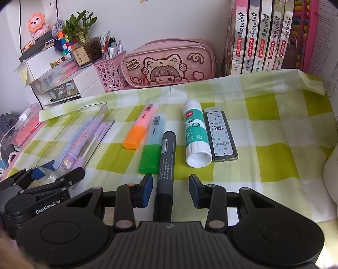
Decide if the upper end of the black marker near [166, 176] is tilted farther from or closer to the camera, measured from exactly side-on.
Farther
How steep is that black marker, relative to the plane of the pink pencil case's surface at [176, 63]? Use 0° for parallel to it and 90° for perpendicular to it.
79 deg
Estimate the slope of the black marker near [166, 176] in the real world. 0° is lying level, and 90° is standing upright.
9 deg
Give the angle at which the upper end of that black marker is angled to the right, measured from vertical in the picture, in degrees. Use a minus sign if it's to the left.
3
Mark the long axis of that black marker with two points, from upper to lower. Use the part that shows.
[169, 131] and [163, 222]
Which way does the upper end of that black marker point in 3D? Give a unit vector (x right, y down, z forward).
x=0.03, y=-0.54, z=0.84
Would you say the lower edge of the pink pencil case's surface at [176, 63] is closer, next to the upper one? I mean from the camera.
No
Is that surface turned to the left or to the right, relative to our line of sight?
Left
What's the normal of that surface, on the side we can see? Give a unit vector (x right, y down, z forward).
x=-0.18, y=0.65, z=-0.74
